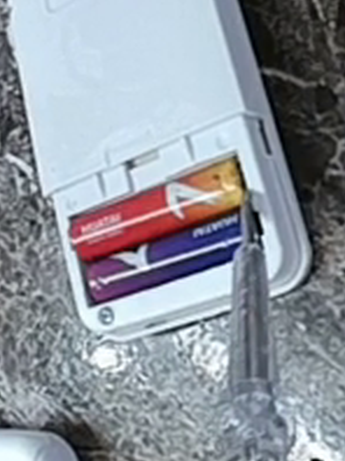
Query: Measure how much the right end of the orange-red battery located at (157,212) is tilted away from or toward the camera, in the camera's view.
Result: Toward the camera by 29 degrees
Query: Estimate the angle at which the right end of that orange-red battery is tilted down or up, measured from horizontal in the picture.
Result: Up by 21 degrees
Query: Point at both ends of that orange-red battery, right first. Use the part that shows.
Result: (242,180) and (71,244)
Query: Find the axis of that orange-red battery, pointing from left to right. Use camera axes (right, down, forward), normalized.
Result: x=0.83, y=-0.30, z=-0.47
